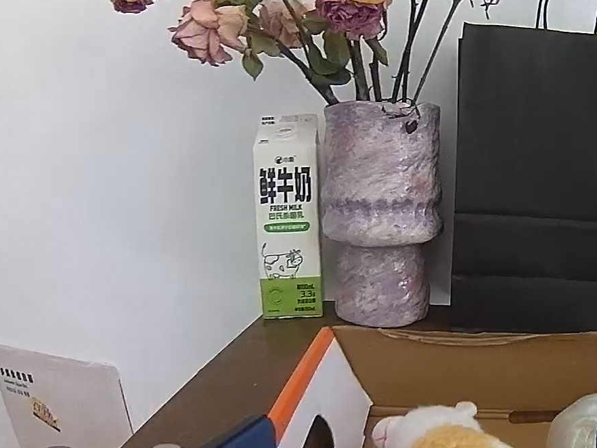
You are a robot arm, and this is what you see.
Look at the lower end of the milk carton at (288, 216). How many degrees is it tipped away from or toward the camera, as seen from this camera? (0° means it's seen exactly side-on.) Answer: away from the camera by 7°
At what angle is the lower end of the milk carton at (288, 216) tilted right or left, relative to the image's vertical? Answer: 0°
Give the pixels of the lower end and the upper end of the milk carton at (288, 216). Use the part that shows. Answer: (291, 317) and (289, 115)
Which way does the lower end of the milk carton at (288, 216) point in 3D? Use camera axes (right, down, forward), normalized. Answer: x=0.01, y=0.99, z=0.14
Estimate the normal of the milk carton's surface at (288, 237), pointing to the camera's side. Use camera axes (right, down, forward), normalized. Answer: x=-0.10, y=0.14, z=-0.98
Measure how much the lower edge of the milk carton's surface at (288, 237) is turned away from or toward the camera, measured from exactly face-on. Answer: away from the camera by 10°
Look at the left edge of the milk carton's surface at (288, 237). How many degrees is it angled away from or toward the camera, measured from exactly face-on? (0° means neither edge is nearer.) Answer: away from the camera by 7°
